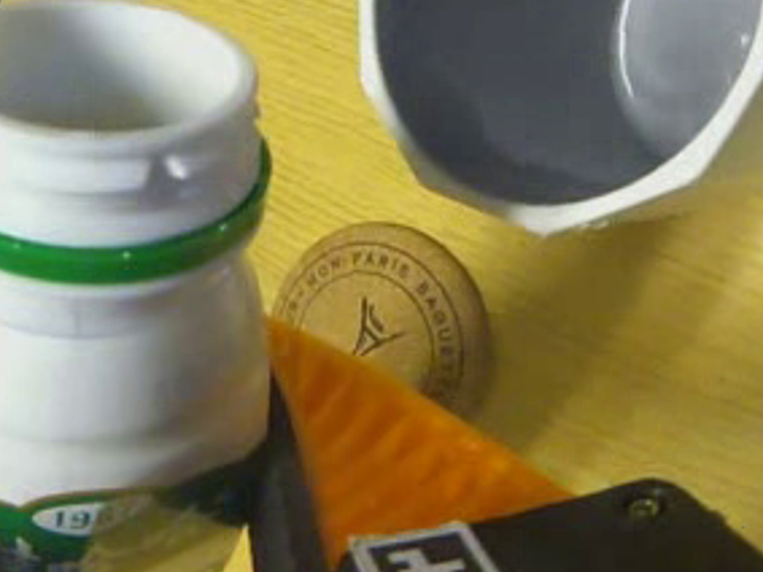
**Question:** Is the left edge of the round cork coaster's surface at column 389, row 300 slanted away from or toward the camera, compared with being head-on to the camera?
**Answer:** away

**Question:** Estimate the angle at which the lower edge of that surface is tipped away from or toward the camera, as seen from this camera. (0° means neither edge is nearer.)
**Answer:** 0°

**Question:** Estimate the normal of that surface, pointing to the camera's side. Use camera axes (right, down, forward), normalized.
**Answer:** (-0.62, -0.01, -0.78)

